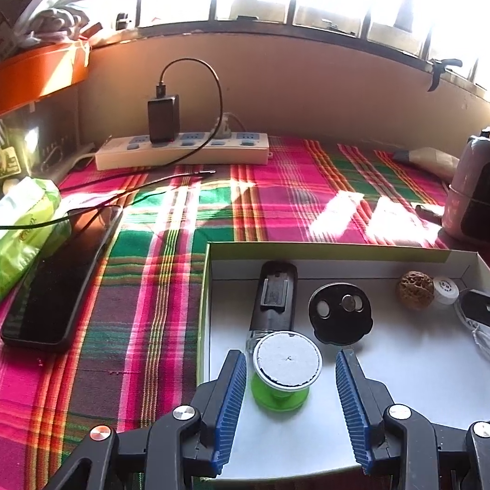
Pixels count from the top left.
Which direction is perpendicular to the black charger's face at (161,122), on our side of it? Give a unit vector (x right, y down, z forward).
[0.05, 0.65, -0.76]
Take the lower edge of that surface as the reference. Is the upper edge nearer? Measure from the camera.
yes
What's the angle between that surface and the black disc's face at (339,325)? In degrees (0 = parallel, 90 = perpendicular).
63 degrees
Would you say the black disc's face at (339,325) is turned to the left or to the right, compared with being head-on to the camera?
right
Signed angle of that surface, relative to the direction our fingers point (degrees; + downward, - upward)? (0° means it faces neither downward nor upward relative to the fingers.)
-30
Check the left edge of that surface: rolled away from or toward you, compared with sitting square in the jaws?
toward
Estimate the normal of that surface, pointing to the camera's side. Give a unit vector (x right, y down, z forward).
[0.17, -0.37, -0.91]
